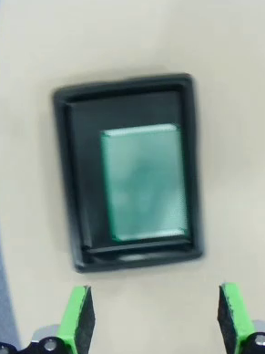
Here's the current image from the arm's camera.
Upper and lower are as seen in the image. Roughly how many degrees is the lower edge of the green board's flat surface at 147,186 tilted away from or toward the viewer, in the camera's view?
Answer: Away by 11°
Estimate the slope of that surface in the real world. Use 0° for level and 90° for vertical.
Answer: 1°
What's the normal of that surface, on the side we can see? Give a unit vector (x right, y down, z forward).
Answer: [-0.02, 0.16, -0.99]
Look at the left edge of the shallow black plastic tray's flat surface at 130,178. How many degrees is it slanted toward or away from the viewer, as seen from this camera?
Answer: Away by 2°
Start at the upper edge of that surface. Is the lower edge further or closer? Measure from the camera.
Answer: Further
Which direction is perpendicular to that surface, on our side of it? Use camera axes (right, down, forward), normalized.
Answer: [-0.02, 0.16, -0.99]
